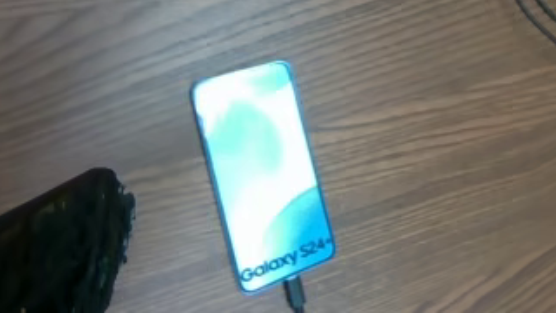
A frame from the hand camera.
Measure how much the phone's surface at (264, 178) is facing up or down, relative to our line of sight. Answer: down by 6°
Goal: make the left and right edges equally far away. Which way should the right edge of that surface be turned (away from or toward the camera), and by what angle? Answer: turn it toward the camera by 12°
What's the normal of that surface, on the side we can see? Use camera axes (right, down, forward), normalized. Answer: [0.22, 0.08, -0.97]
